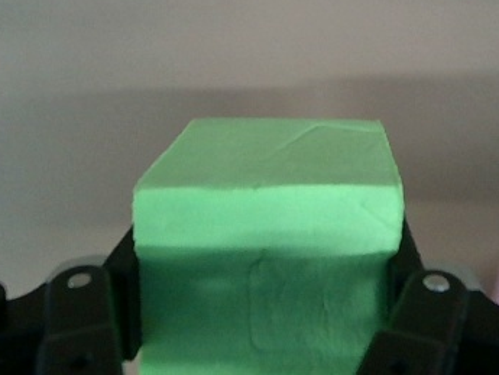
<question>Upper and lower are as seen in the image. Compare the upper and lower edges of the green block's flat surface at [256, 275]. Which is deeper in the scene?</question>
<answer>Lower</answer>
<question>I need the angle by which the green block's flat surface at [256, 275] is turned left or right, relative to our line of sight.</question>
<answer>6 degrees left</answer>
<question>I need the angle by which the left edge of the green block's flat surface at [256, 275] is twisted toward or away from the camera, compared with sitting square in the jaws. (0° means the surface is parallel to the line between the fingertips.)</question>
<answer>0 degrees</answer>
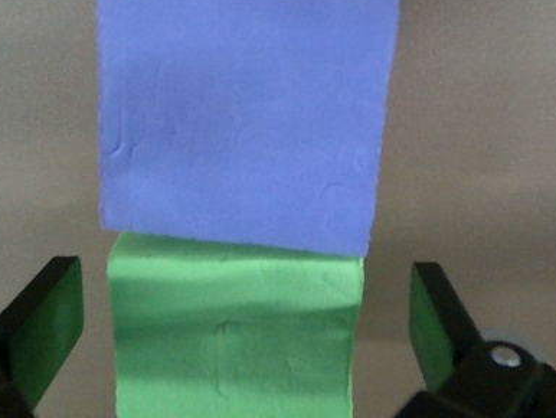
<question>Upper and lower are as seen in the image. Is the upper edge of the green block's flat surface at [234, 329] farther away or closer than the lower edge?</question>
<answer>Closer</answer>
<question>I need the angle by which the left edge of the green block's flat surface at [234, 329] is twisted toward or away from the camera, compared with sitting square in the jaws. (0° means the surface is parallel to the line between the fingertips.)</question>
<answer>2 degrees away</answer>
